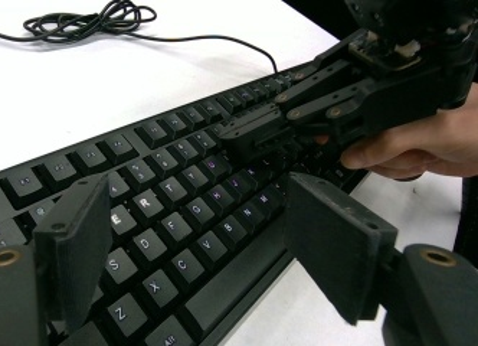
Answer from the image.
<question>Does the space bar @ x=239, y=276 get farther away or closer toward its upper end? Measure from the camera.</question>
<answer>Farther away</answer>
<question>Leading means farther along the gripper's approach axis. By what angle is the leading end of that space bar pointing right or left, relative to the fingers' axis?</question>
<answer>45 degrees right</answer>
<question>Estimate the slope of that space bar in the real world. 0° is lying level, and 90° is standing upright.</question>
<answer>0 degrees</answer>
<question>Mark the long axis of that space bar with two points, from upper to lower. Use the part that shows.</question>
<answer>x=289, y=224 and x=188, y=329</answer>
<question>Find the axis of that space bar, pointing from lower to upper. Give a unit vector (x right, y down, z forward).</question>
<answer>x=0.55, y=-0.38, z=0.74</answer>
